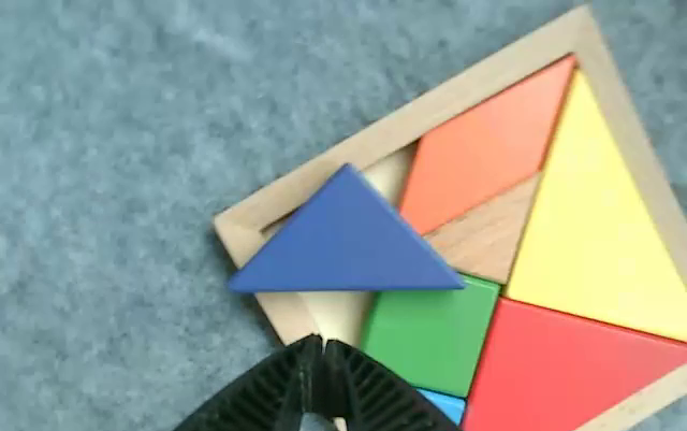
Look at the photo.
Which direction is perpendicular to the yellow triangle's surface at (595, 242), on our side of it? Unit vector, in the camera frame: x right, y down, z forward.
x=0.06, y=-0.01, z=-1.00
